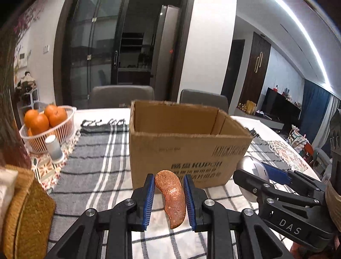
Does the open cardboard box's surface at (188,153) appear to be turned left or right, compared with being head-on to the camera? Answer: Right.
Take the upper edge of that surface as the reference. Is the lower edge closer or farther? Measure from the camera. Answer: Farther.
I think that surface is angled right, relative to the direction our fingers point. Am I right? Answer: Yes.
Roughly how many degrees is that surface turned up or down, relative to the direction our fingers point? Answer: Down by 23°.
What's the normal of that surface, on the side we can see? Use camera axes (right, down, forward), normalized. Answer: (0.20, 0.51, -0.84)
